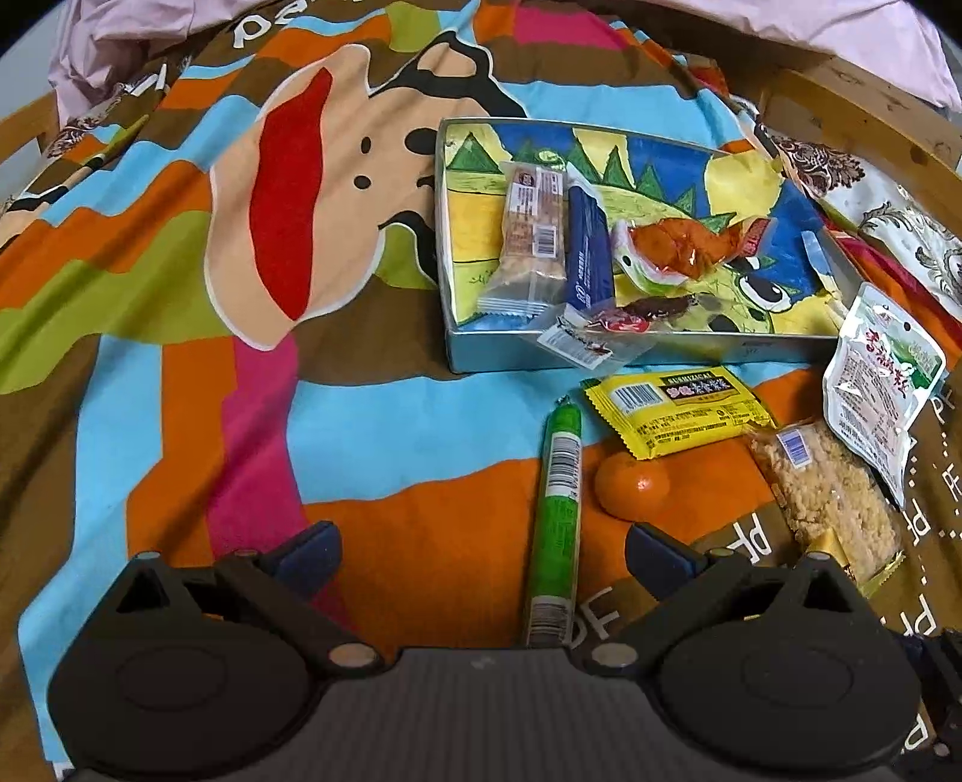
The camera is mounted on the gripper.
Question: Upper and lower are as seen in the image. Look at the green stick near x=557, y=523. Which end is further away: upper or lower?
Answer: The upper end.

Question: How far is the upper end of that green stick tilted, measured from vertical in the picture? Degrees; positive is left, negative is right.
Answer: -4

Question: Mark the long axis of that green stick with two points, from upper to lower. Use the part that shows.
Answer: x=564, y=397 and x=546, y=647

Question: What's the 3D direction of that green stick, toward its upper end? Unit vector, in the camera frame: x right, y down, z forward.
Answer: [0.16, -0.68, 0.71]

